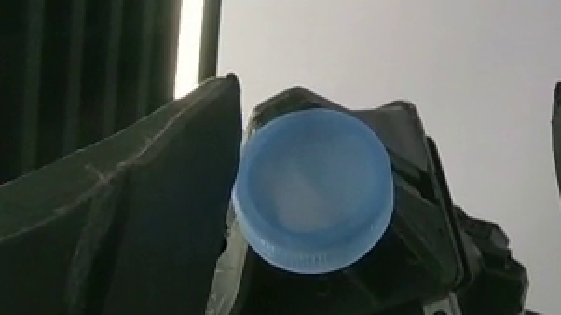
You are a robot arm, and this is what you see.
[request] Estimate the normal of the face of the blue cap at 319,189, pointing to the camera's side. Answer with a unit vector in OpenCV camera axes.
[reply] (0.09, 0.01, -1.00)
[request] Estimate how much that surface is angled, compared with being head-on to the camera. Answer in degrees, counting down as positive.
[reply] 3
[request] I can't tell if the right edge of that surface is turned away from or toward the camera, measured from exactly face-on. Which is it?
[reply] away
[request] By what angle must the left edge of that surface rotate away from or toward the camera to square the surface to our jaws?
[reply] turn it away from the camera by 14 deg
